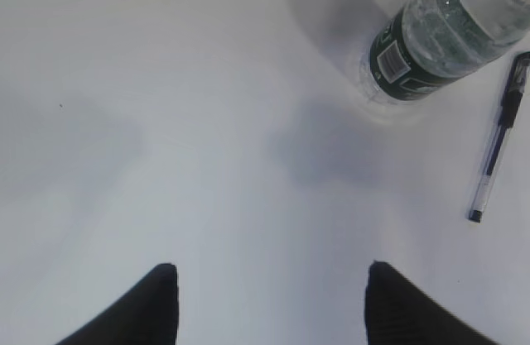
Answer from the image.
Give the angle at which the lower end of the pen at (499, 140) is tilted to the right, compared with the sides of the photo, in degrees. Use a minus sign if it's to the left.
-17
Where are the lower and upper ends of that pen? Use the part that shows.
(474, 222) and (526, 52)
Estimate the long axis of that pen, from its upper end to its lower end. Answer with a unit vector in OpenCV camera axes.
(-0.31, 0.95, -0.06)
